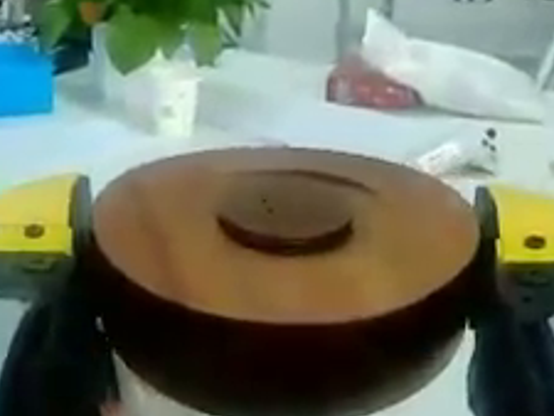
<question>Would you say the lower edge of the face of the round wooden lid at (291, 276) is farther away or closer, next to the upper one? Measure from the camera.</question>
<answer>closer</answer>
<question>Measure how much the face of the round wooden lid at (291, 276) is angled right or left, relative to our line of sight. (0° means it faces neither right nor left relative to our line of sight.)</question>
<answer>right by 3 degrees</answer>
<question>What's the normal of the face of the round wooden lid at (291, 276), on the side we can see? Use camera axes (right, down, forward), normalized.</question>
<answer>x=0.02, y=-0.82, z=-0.57</answer>
